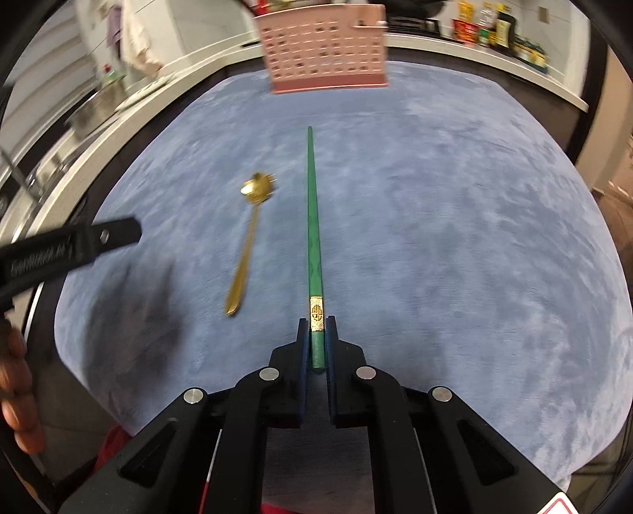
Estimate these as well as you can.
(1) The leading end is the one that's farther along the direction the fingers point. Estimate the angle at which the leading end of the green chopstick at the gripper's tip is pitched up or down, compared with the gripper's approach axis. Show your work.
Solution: Ends: upper (309, 126); lower (319, 373)
Axis, lower to upper (right, down, forward): [-0.04, -0.82, 0.56]
Fingers: [0.00, -0.22, 0.98]
Result: 43° up.
